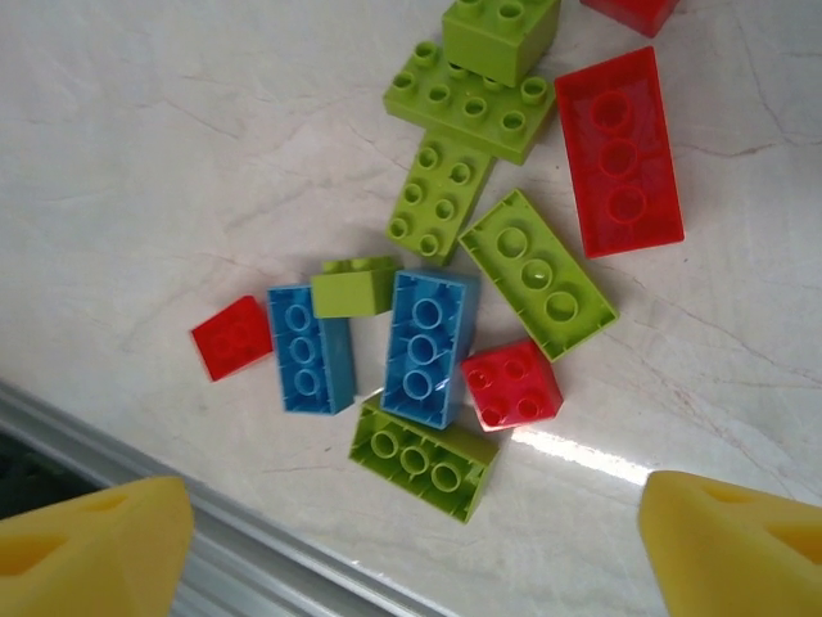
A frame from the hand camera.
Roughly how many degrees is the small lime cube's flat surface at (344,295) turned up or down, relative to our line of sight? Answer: Down by 11 degrees
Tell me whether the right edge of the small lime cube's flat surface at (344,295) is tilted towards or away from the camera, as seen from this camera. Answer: Towards
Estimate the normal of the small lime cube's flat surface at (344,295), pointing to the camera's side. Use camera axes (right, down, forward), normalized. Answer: [-0.44, 0.18, -0.88]
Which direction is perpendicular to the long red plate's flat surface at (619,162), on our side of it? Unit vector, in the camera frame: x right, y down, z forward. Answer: [-0.51, 0.13, -0.85]
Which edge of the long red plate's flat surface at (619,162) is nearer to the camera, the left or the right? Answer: Right
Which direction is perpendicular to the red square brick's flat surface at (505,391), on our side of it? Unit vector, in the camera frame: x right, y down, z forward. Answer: [-0.40, 0.19, -0.89]
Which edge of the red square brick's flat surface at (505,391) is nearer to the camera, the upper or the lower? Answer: Upper
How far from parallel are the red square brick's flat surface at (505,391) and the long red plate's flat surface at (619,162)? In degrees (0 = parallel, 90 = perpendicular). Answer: 8 degrees
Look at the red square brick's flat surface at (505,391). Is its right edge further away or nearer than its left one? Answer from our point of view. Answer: Nearer
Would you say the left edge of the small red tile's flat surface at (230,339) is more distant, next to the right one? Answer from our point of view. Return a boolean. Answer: True
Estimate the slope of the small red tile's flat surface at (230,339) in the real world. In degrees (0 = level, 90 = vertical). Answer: 5 degrees
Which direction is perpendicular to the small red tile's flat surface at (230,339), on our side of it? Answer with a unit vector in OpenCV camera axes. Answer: [-0.37, 0.21, -0.90]
